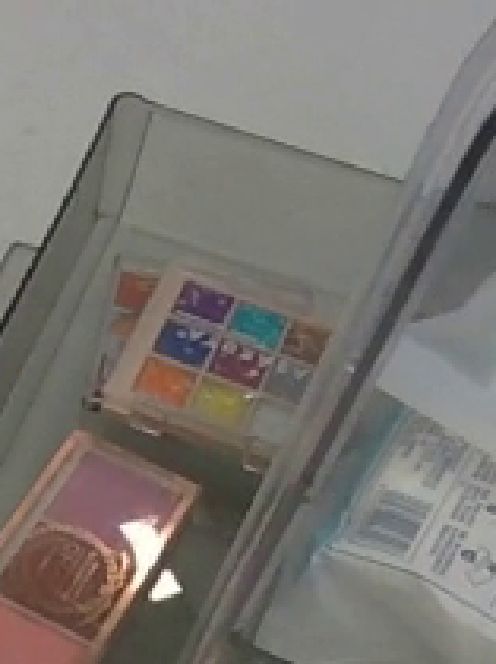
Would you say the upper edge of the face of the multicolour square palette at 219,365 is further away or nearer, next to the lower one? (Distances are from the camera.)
Further away

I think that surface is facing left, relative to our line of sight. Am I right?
No

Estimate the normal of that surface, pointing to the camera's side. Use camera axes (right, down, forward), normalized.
x=0.22, y=-0.70, z=-0.68

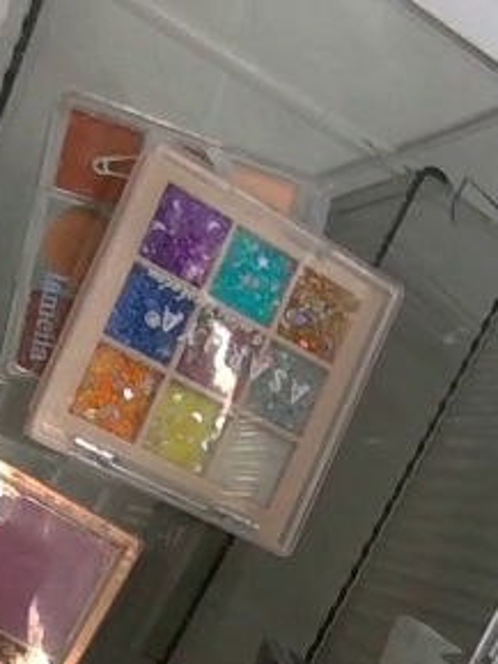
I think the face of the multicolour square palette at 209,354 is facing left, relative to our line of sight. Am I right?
No

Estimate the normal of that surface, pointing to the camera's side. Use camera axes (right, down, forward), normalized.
x=0.44, y=-0.08, z=-0.89

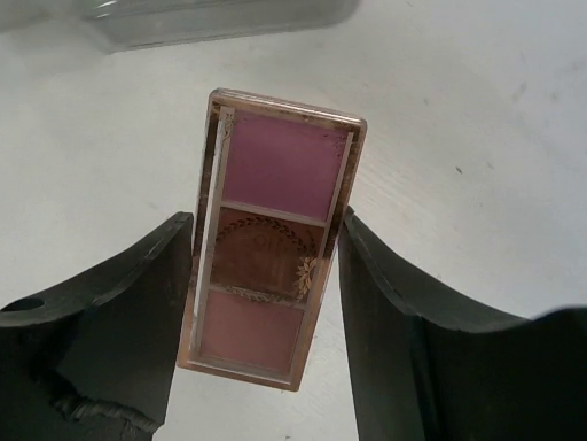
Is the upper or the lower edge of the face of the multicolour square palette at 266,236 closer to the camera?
Upper

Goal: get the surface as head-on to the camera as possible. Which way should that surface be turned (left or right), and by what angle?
Turn it right by 5°

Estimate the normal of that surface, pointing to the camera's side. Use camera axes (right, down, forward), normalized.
x=-0.03, y=0.39, z=-0.92

